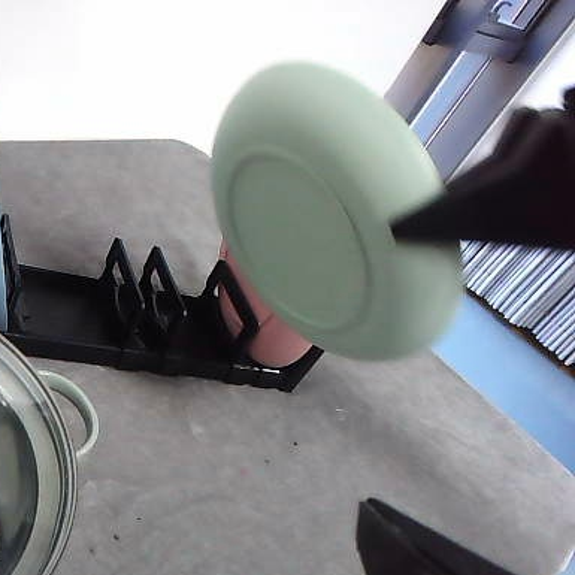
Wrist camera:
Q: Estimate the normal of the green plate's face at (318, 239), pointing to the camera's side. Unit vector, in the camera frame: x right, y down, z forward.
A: x=-0.72, y=0.48, z=-0.51
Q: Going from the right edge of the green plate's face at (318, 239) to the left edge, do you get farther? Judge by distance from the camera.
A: Yep.
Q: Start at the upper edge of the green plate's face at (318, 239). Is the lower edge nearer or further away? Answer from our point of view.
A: Further away.
